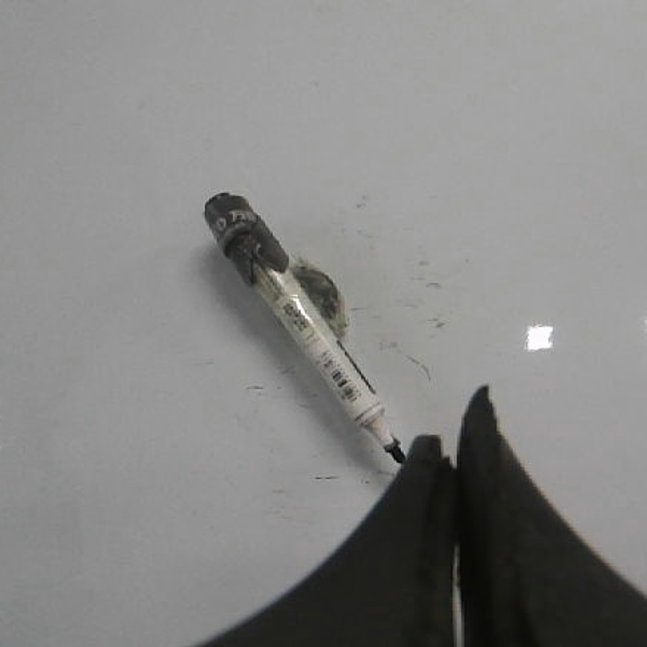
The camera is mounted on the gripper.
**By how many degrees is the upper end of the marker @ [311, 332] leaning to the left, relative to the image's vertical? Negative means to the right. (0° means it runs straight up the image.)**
34

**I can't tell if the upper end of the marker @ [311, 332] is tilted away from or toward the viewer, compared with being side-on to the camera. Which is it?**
away

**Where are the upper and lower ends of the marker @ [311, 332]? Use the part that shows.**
[218, 193] and [400, 463]

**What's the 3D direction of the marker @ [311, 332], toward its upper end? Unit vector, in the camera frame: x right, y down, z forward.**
(-0.54, -0.82, 0.16)

